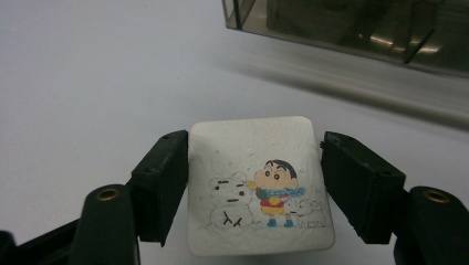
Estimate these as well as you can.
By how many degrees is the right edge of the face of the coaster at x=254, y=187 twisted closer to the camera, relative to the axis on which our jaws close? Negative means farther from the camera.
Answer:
4
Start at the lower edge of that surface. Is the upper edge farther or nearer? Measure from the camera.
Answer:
farther
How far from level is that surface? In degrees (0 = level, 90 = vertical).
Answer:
4°
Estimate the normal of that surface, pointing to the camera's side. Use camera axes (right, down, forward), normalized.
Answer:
x=-0.06, y=-0.42, z=-0.91
